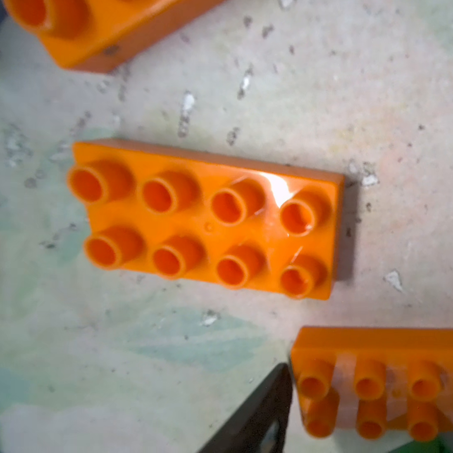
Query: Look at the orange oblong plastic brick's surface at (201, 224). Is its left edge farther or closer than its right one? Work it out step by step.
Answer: Normal (right, down, forward): x=-0.50, y=0.39, z=-0.77
Result: farther
